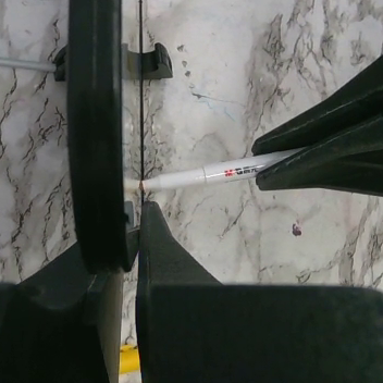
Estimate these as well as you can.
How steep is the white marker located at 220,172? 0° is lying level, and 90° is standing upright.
28 degrees
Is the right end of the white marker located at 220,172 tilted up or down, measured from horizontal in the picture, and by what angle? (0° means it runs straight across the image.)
12 degrees up
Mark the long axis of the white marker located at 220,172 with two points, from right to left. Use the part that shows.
303,154 and 141,188
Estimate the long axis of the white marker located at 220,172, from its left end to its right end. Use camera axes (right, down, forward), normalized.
[0.98, -0.21, 0.02]
